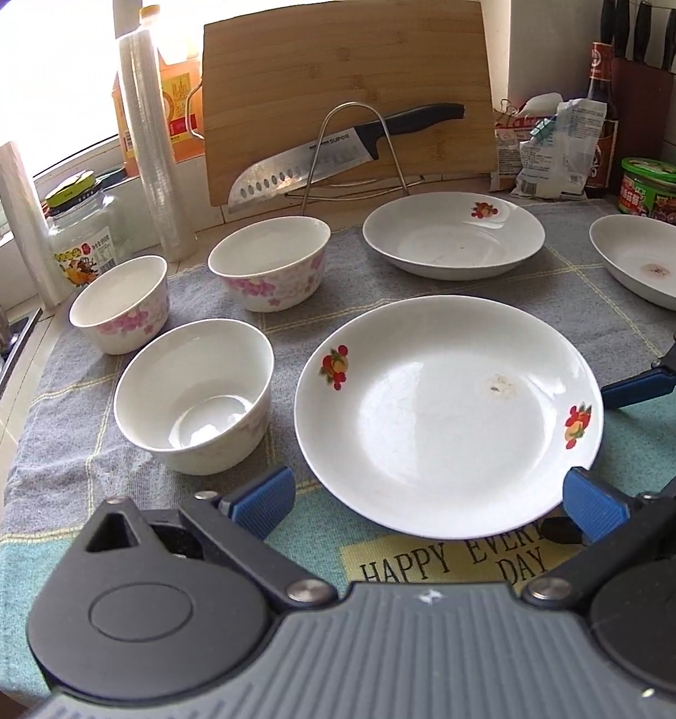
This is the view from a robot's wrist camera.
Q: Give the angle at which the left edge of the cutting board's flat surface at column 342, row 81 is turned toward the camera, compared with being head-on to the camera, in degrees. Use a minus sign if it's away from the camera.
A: 1
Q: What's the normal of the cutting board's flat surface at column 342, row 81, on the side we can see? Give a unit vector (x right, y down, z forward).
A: (0.02, 0.35, -0.94)
